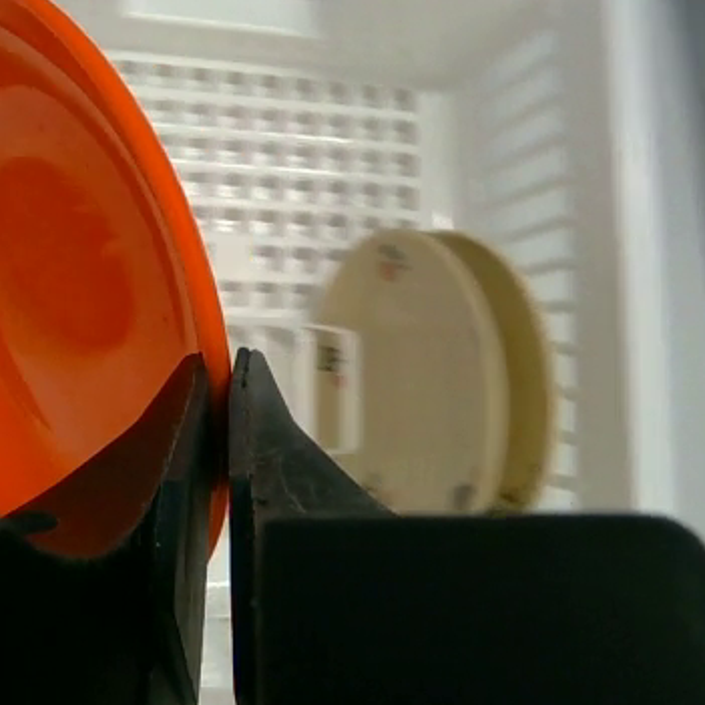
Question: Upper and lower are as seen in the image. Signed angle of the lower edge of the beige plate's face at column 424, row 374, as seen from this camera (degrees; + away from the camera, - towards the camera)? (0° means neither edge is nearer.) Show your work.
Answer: Normal (right, down, forward): [-0.80, -0.03, -0.60]
Result: -1

